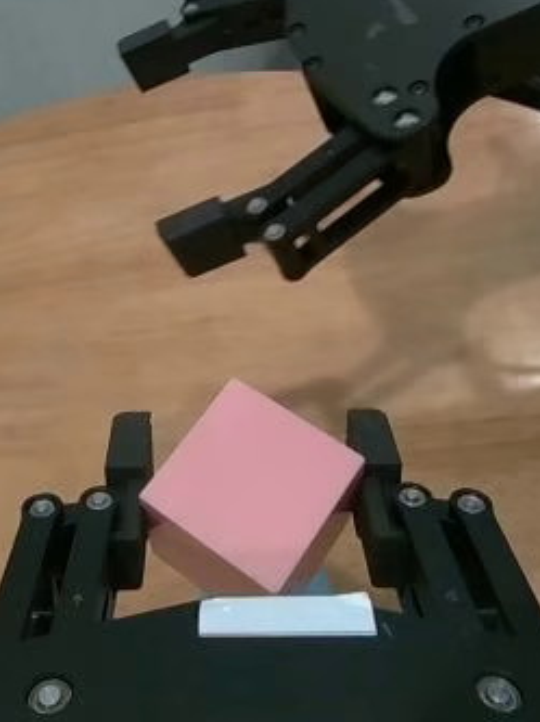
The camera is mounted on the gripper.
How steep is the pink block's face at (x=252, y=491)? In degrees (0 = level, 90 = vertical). 14 degrees
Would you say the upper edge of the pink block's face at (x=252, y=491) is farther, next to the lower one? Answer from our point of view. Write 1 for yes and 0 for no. 1
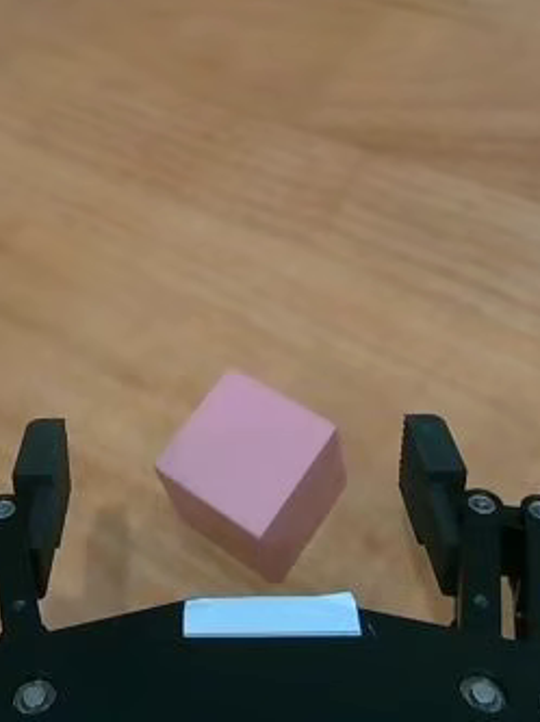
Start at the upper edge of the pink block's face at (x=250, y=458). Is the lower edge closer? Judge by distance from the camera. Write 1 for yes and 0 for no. 1
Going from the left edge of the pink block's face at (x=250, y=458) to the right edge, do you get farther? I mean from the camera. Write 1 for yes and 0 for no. 0
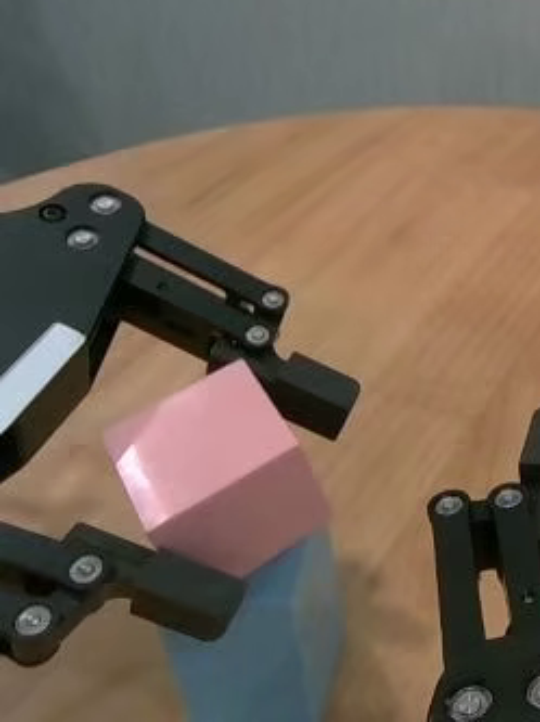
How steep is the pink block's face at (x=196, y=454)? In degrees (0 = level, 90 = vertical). 12 degrees
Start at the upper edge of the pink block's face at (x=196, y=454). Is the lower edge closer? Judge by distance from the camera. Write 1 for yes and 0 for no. 1
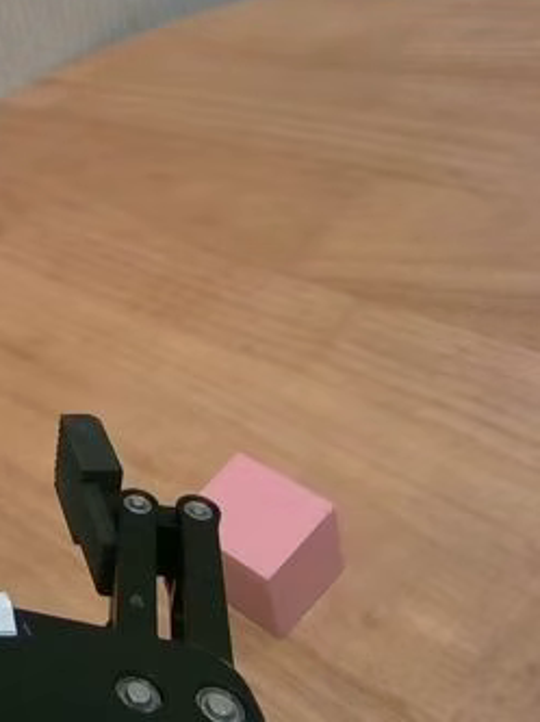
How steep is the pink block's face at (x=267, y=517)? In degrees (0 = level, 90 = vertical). 1 degree
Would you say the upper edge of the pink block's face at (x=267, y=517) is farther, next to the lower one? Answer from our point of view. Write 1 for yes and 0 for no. 1
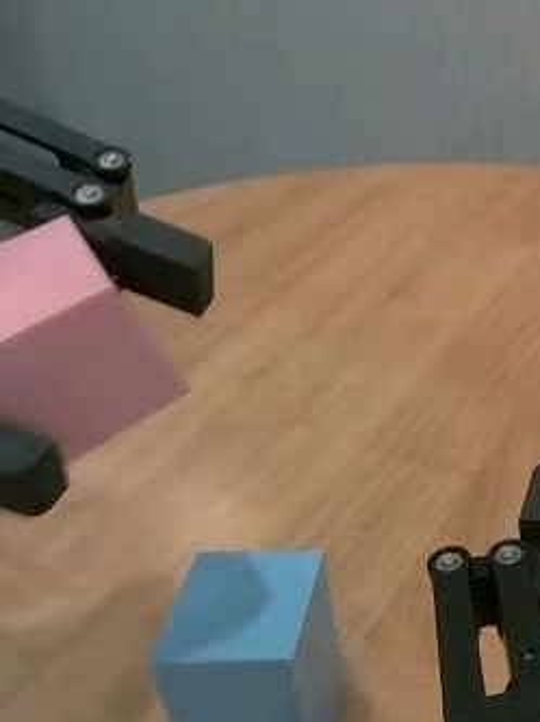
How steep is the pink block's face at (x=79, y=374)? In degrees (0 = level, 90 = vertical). 88 degrees
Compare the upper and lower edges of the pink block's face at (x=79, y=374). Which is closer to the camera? upper
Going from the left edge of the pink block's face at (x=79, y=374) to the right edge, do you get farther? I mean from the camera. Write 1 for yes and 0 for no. 1
